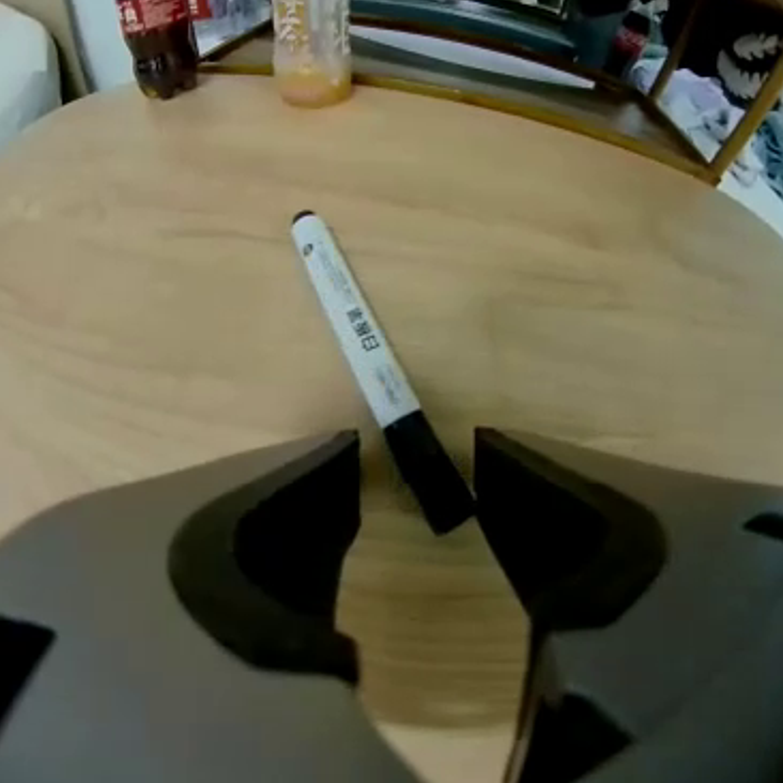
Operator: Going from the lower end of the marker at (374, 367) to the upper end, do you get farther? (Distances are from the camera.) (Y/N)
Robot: Y
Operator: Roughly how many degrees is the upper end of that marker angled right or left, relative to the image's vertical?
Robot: Left by 26°.
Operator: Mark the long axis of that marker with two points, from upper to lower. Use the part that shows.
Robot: (304, 212) and (458, 526)
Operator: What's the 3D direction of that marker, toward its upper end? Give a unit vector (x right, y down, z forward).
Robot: [-0.44, -0.87, 0.22]
